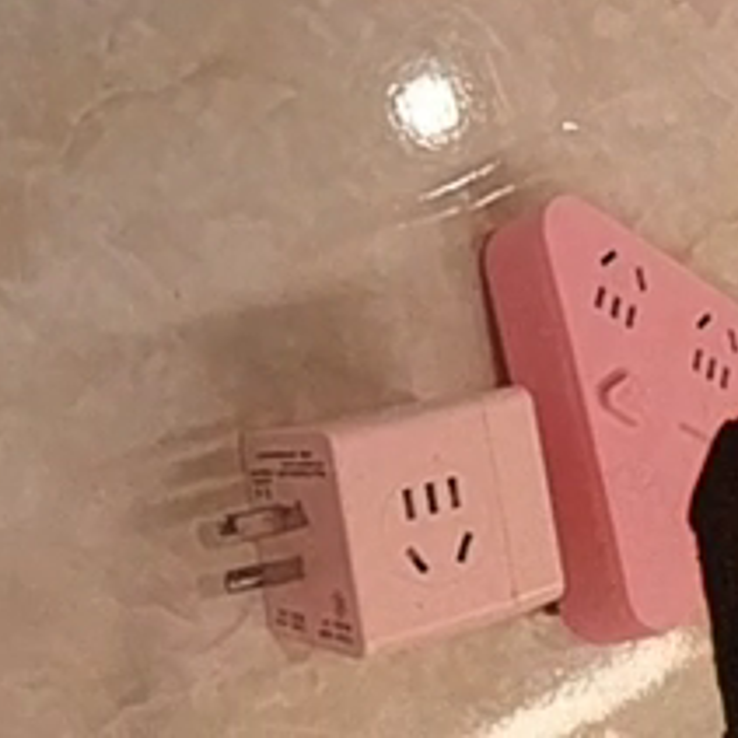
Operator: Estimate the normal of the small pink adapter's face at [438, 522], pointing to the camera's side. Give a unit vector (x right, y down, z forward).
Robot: x=0.44, y=-0.09, z=-0.89
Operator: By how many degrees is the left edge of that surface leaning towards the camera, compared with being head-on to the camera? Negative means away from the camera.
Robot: 29
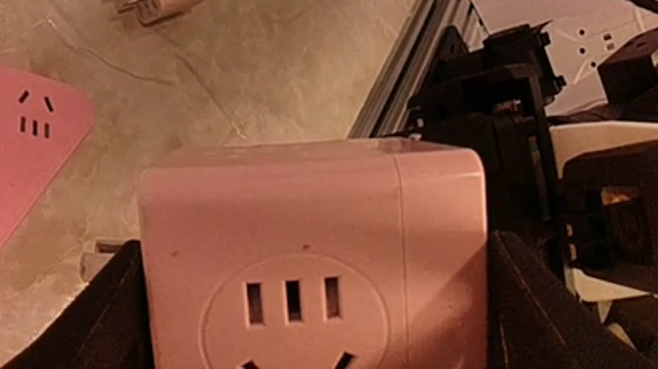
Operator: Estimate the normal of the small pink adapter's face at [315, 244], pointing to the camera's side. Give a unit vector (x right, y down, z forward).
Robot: x=0.16, y=0.11, z=-0.98
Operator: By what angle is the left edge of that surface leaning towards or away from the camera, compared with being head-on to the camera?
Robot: 8° towards
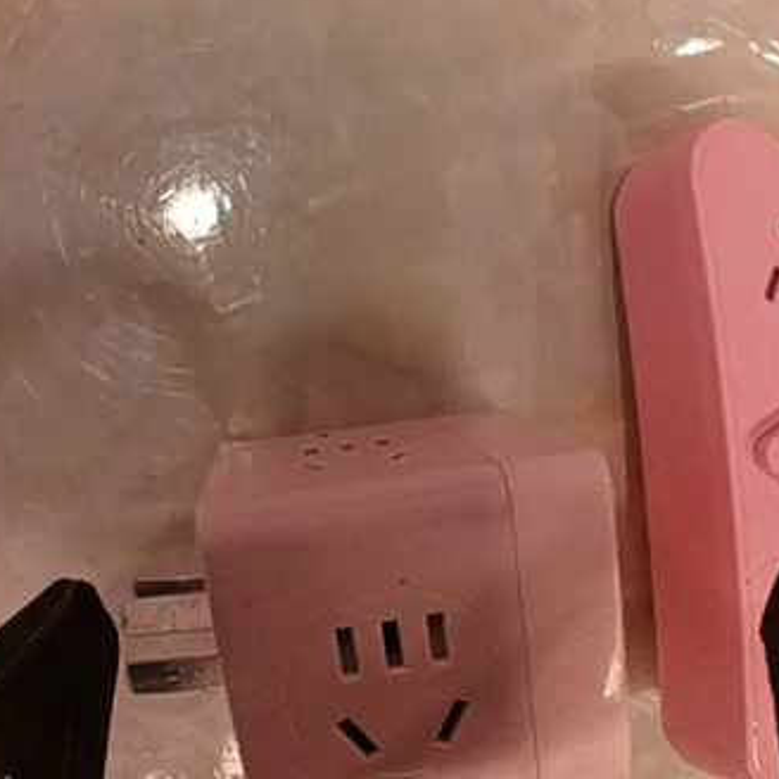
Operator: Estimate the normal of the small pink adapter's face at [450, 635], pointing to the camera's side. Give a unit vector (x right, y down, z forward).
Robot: x=0.13, y=0.07, z=-0.99
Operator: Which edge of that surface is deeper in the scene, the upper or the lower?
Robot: lower
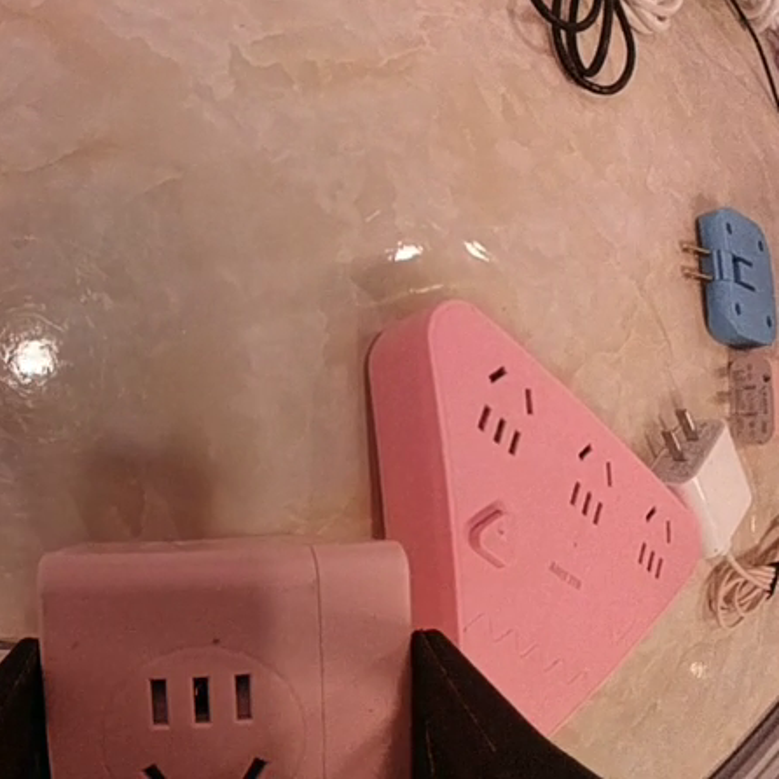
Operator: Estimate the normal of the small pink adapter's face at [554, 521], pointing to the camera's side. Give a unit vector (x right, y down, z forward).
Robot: x=0.55, y=-0.22, z=-0.81
